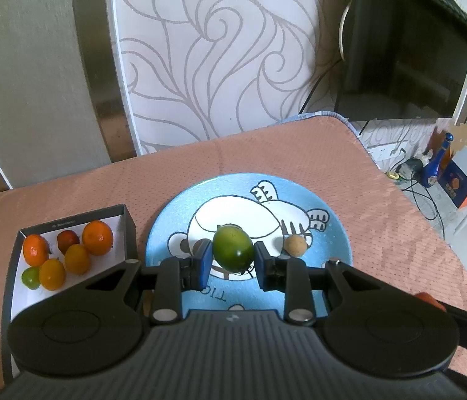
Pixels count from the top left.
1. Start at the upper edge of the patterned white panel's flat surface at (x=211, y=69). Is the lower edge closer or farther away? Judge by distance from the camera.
Farther away.
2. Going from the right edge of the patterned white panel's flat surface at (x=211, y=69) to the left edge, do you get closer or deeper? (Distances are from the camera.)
Closer.
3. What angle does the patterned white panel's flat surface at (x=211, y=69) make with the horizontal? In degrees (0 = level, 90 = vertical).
90°.
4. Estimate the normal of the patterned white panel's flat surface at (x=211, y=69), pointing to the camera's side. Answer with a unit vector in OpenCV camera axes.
(0.33, 0.68, -0.65)
